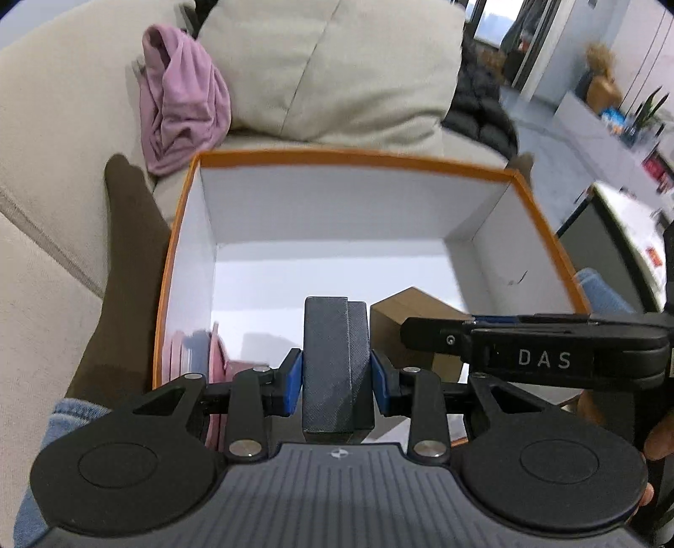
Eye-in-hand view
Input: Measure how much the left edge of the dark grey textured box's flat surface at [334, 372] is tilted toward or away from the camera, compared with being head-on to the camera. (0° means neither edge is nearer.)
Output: 0°
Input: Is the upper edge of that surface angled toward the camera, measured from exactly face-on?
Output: no
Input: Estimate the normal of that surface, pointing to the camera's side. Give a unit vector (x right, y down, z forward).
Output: x=0.01, y=-0.54, z=-0.84
